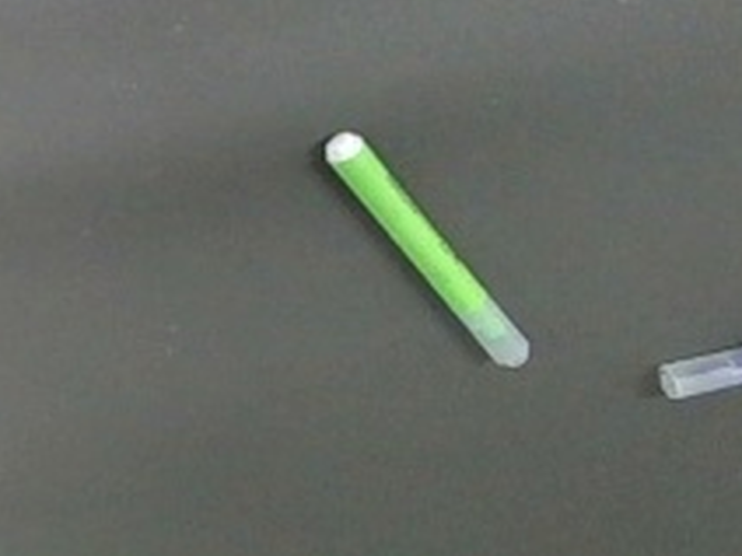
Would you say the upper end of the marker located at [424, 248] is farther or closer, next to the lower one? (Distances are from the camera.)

Closer

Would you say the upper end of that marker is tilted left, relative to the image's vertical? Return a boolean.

True

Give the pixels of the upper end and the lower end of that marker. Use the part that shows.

[334, 137] and [520, 364]

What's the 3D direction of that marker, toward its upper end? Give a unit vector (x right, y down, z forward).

x=-0.51, y=-0.67, z=-0.54

